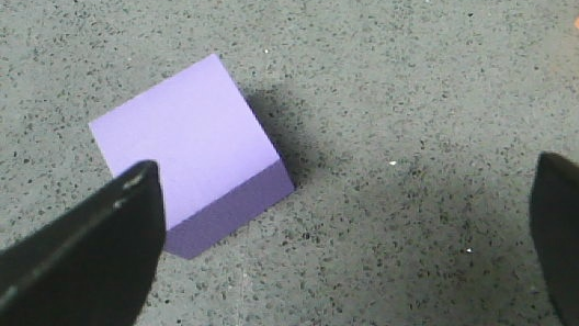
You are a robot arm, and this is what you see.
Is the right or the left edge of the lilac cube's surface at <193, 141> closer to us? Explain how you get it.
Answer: Normal (right, down, forward): (-0.10, -0.25, -0.96)
Result: Right
